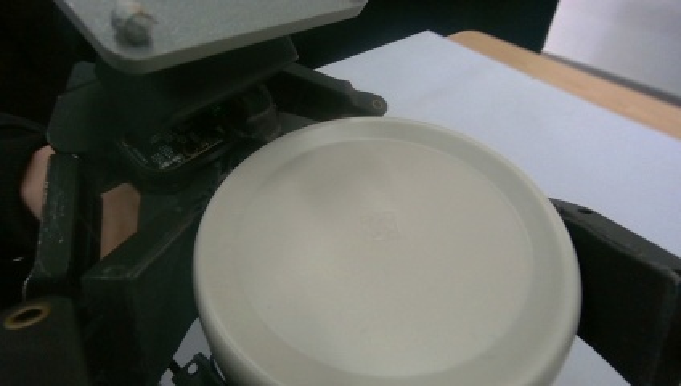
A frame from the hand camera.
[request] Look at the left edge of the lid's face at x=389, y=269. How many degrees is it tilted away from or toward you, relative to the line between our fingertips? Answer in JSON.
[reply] {"direction": "toward", "degrees": 1}
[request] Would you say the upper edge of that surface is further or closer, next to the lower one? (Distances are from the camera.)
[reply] further
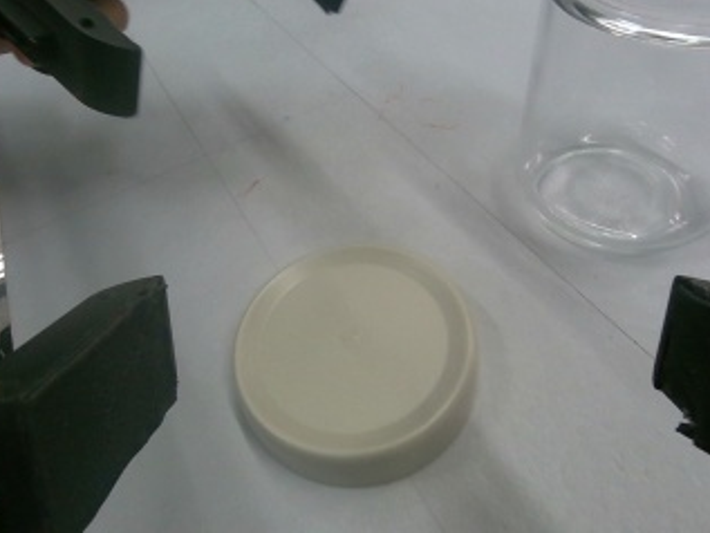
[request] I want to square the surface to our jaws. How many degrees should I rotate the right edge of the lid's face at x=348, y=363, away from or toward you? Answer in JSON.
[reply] {"turn": "away", "degrees": 5}
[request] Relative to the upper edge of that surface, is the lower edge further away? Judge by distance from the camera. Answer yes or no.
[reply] no
